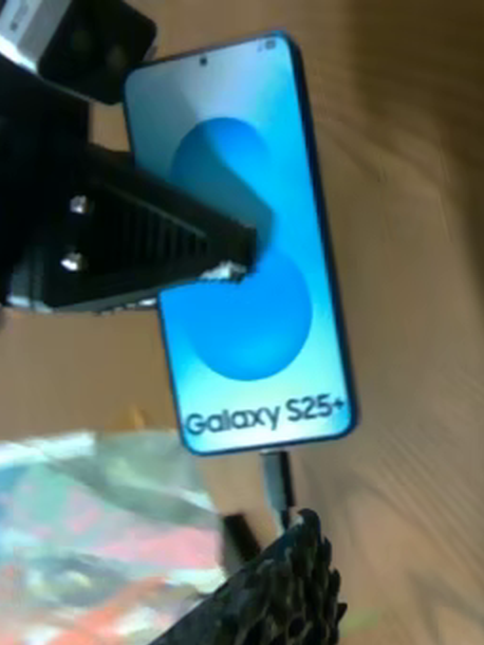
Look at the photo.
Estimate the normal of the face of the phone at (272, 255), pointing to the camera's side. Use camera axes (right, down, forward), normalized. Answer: x=-0.52, y=0.06, z=-0.85
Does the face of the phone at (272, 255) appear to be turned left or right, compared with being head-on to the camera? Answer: Left.
